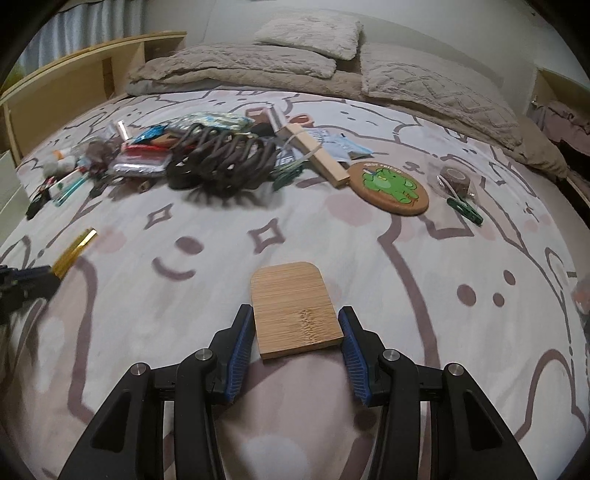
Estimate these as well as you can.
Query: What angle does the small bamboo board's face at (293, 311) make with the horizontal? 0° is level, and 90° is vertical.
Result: 4 deg
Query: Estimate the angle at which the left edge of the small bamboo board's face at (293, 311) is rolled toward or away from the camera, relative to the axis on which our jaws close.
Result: 0 deg
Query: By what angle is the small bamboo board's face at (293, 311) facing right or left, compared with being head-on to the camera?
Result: 0 deg
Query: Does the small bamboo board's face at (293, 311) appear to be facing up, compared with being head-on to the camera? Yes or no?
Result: yes
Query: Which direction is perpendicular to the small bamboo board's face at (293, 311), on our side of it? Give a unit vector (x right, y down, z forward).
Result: x=0.00, y=-0.73, z=-0.68
